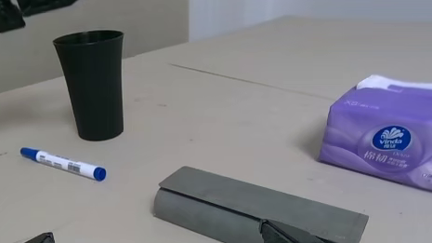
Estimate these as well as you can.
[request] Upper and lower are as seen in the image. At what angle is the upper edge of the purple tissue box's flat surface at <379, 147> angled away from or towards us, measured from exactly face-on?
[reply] 21° towards
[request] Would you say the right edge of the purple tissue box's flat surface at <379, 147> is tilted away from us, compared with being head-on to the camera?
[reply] nope
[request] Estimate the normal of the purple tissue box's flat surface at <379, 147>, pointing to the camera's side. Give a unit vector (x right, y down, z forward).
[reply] [-0.55, 0.31, -0.78]
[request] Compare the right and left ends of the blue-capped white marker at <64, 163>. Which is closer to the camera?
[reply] right
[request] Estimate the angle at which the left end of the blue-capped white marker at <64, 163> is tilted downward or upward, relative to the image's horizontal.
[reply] 17° up
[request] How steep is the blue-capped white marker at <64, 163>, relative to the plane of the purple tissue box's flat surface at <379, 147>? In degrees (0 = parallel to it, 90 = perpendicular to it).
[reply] 8°
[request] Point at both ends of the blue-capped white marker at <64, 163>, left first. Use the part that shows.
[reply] <20, 150> and <105, 176>
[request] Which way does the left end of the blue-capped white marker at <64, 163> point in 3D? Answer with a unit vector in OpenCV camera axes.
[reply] [-0.90, -0.17, 0.39]
